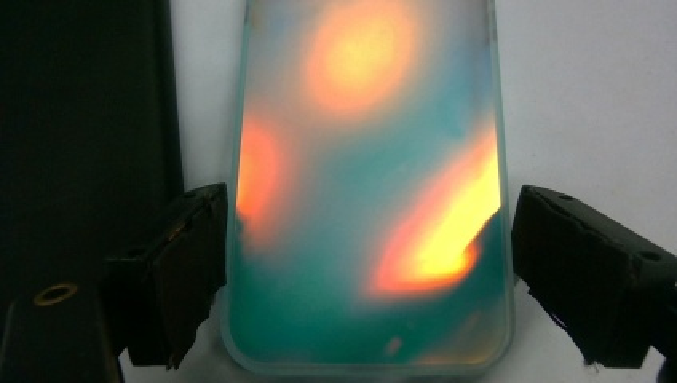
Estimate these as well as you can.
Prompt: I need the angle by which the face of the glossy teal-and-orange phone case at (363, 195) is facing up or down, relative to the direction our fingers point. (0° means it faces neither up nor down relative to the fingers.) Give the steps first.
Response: Normal (right, down, forward): x=-0.02, y=-0.18, z=-0.98
Fingers: x=0.00, y=-0.30, z=0.95
Result: Up by 28°

